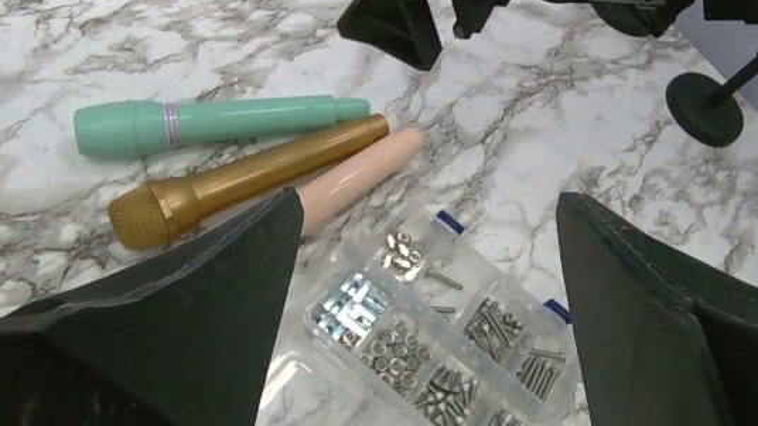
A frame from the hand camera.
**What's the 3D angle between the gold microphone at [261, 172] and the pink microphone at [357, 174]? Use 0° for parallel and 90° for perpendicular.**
8 degrees.

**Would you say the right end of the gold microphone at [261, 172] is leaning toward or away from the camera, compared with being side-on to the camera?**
Away.

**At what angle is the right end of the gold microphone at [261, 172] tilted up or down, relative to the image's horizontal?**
Up by 22 degrees.

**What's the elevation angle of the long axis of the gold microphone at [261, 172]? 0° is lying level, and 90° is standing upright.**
4 degrees.

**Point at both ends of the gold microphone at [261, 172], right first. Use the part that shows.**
[387, 121] and [114, 230]

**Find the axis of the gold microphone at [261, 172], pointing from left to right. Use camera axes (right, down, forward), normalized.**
(0.80, -0.41, 0.45)

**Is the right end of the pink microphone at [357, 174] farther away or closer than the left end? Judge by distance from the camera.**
Farther away.

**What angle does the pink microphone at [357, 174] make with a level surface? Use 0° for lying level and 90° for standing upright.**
3 degrees.

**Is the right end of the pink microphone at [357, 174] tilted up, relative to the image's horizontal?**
Yes.

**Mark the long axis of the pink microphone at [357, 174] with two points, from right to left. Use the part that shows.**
[420, 133] and [291, 218]

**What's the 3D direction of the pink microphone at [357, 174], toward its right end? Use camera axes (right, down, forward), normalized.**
(0.71, -0.52, 0.46)

